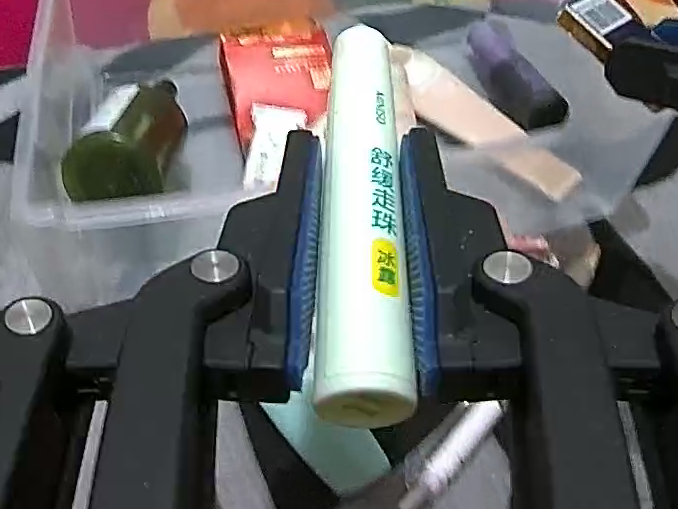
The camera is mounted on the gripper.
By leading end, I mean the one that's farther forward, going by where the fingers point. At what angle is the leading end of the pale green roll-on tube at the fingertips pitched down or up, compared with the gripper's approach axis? Up by 12 deg
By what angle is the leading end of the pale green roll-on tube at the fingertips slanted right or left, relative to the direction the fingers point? 0 deg
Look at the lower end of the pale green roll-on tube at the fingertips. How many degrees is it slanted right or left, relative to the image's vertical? 0 deg
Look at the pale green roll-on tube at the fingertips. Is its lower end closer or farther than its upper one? Closer
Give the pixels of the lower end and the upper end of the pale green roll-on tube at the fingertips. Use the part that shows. (363,429) and (360,25)
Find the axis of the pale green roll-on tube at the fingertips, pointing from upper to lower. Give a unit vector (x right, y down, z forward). (-0.02, 0.79, -0.62)
